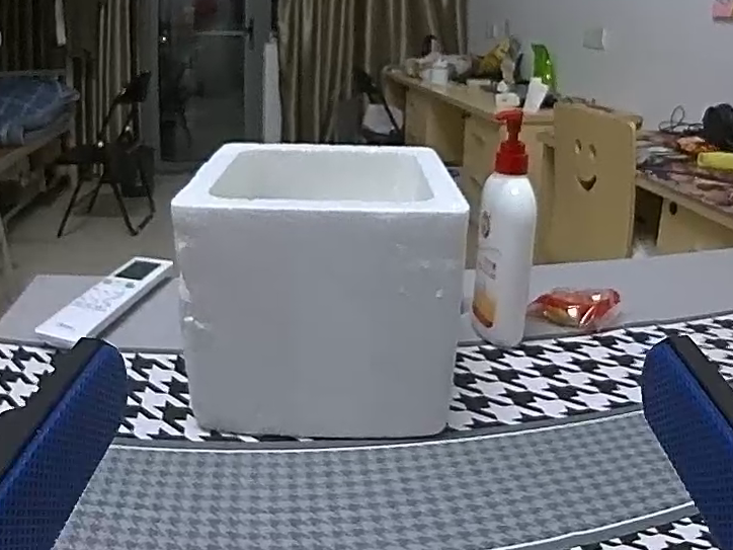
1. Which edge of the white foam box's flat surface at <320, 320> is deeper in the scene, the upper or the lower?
Lower.
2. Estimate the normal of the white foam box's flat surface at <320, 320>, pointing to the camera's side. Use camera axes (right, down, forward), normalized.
x=0.03, y=0.40, z=-0.92
